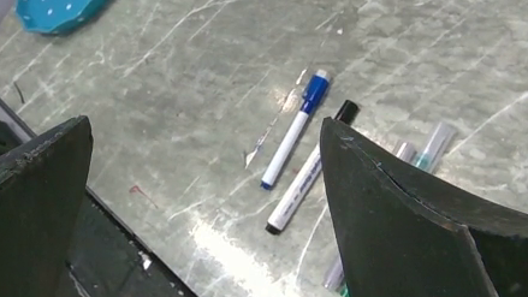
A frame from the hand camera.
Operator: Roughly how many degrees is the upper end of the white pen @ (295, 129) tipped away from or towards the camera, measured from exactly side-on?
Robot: away by 4°
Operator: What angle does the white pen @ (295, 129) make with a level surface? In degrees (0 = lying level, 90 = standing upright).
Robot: 3°
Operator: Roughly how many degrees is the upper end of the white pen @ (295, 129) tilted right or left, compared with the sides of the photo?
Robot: right by 28°
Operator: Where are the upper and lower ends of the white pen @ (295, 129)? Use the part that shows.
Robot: (325, 71) and (264, 188)
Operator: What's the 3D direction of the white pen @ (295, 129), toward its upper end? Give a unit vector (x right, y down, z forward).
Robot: [0.48, -0.88, 0.01]
